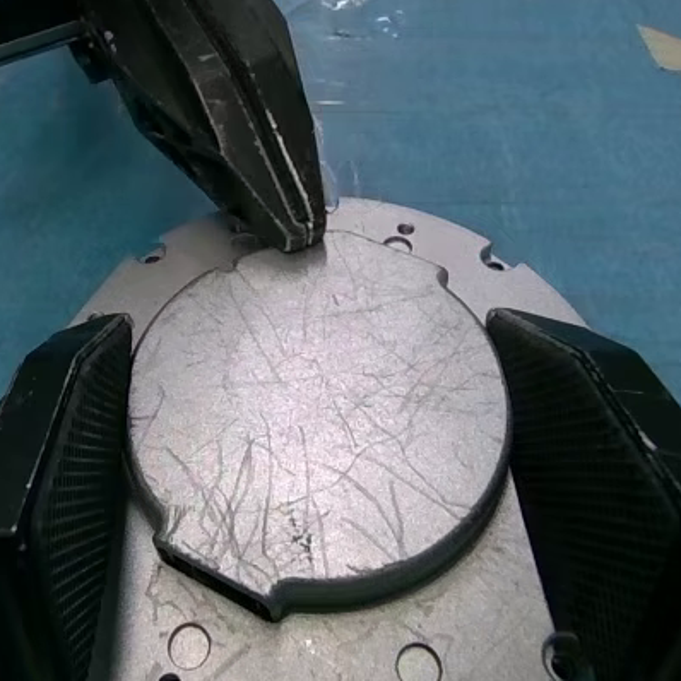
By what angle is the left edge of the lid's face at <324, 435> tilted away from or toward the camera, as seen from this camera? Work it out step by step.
Normal (right, down, forward): (0.06, -0.62, -0.78)
Result: 3 degrees toward
